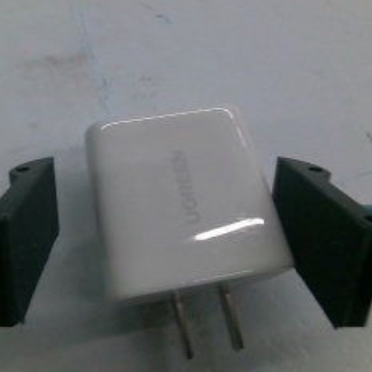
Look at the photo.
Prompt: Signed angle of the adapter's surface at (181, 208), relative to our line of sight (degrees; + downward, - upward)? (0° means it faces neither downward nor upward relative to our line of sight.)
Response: -21

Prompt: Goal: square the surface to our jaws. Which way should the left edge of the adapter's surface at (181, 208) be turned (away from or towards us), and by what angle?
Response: Turn it away from us by 1 deg.

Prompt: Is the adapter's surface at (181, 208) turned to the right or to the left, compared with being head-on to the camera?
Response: Right.

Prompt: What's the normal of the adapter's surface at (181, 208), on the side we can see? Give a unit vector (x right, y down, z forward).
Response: (0.15, -0.41, -0.90)

